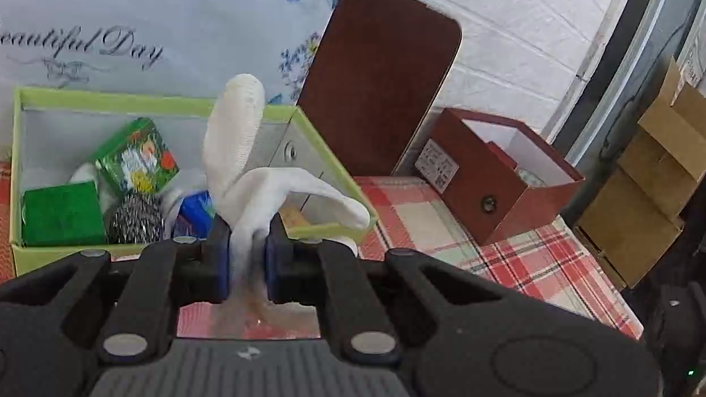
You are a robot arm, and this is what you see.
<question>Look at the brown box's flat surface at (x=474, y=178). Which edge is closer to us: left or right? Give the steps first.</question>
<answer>Normal (right, down, forward): [-0.75, 0.05, -0.66]
Result: right</answer>
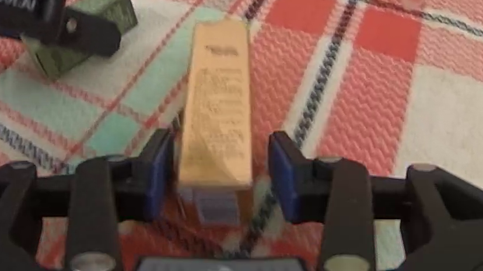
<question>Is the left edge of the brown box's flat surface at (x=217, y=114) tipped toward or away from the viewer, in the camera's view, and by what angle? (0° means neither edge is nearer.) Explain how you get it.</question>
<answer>Normal (right, down, forward): [-0.02, -0.61, -0.79]
Result: away by 5 degrees</answer>
